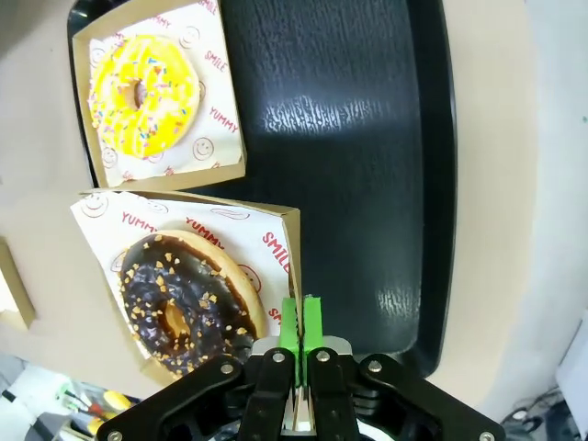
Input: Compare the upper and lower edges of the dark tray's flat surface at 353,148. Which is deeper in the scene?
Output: Lower.
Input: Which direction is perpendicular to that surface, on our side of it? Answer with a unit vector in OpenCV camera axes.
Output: (-0.17, 0.36, -0.92)
